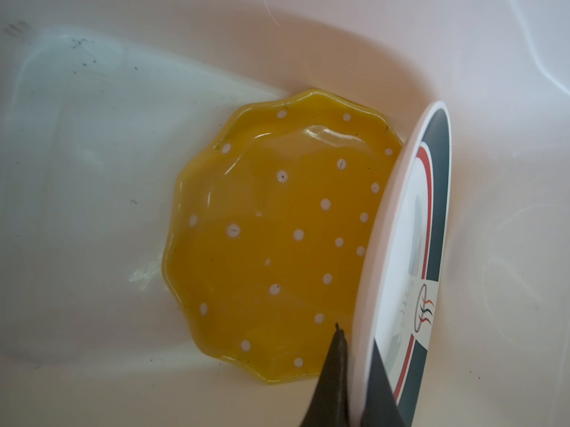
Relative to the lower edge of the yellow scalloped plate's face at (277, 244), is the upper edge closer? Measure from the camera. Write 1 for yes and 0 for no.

1

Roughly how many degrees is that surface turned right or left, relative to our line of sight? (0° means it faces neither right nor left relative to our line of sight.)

8° right

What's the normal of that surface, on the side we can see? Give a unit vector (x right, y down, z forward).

x=0.16, y=0.14, z=-0.98

